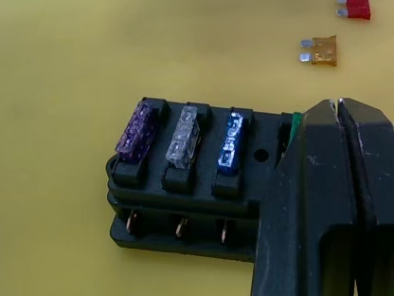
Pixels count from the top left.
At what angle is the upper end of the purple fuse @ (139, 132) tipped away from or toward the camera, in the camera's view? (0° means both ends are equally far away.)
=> away by 27 degrees
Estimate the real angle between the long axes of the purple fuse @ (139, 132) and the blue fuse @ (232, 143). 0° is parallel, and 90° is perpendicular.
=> 1 degree
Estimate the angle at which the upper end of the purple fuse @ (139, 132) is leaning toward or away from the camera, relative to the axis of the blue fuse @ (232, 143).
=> 0 degrees
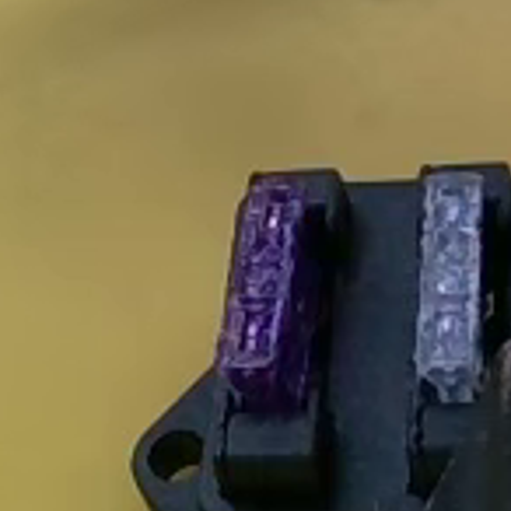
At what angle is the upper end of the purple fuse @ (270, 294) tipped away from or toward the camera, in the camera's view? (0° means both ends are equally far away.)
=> away by 35 degrees
